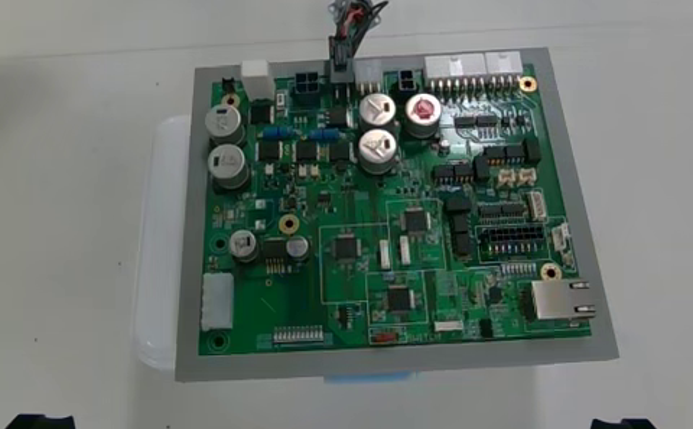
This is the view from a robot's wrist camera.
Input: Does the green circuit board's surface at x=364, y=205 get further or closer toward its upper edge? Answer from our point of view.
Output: further
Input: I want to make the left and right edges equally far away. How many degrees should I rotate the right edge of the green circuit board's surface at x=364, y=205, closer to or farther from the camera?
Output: 0°
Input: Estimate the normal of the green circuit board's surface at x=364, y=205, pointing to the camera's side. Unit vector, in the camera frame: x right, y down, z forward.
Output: [-0.04, -0.30, -0.95]
